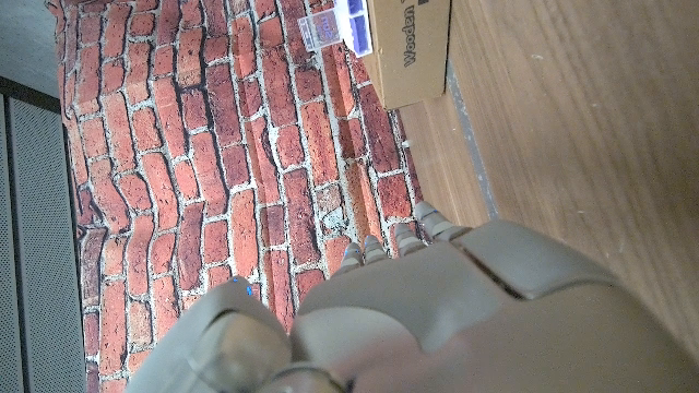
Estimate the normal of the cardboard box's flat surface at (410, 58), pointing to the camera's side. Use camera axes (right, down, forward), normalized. x=0.09, y=0.73, z=-0.68
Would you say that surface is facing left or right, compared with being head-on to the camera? Right.
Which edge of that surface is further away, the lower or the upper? Lower.
